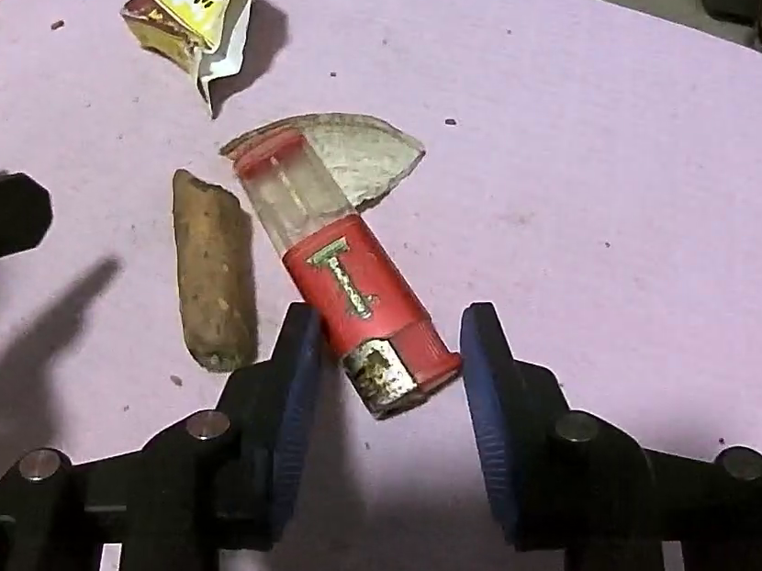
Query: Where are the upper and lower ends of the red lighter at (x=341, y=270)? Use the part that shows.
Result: (x=258, y=140) and (x=427, y=396)
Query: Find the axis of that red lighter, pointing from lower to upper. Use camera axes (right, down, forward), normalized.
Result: [-0.51, -0.73, 0.44]
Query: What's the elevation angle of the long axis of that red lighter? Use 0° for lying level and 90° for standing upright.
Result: 1 degree
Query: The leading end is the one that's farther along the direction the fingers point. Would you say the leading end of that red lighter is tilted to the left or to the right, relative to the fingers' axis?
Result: left
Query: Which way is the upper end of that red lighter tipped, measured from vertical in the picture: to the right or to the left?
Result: left
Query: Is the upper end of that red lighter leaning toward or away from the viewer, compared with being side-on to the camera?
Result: away
